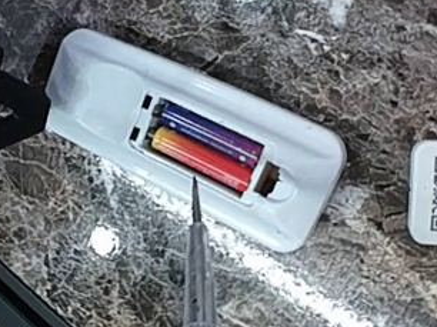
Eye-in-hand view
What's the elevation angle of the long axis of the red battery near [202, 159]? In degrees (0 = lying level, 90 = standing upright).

1 degree

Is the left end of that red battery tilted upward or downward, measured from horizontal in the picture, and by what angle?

Up by 27 degrees

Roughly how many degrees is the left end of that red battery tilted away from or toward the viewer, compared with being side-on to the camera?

Away by 20 degrees

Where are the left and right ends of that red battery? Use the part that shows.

[154, 135] and [250, 184]

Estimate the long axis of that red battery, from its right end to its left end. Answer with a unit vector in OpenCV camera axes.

(-0.85, -0.43, 0.30)

